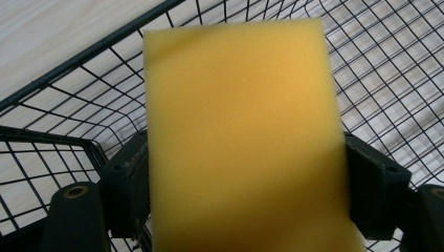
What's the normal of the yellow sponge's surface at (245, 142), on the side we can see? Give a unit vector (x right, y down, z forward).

(0.05, -0.11, -0.99)

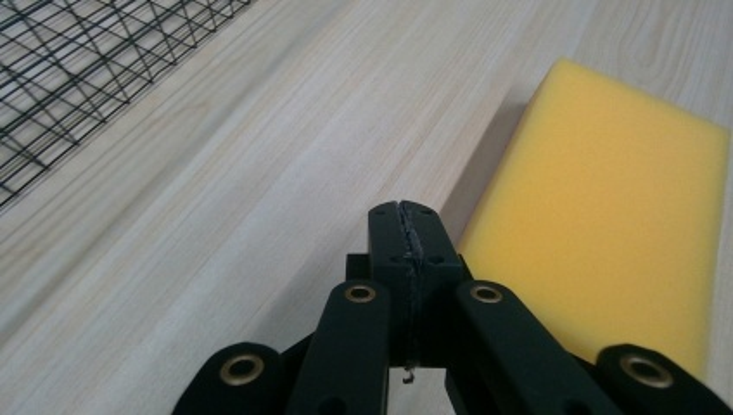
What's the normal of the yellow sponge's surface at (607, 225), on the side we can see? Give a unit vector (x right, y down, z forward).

(0.08, -0.45, -0.89)

